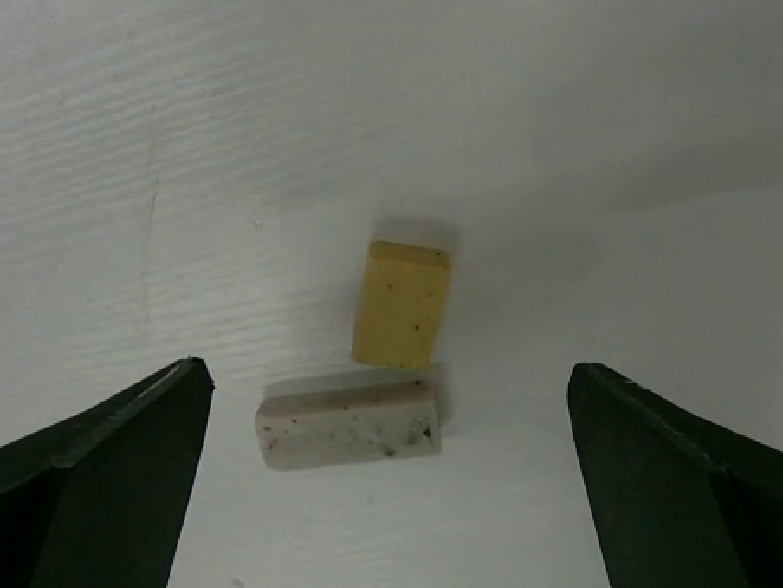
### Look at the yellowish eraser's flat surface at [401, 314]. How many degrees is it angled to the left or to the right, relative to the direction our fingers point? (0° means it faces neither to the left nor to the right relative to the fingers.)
1 degree to the left.

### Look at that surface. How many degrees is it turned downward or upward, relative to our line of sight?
26 degrees downward.

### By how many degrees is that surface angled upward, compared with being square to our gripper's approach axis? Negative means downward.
25

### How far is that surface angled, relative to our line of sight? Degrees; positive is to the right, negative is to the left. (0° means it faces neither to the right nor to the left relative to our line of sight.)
-1

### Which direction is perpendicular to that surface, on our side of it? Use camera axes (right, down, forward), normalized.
[-0.03, 0.42, -0.91]

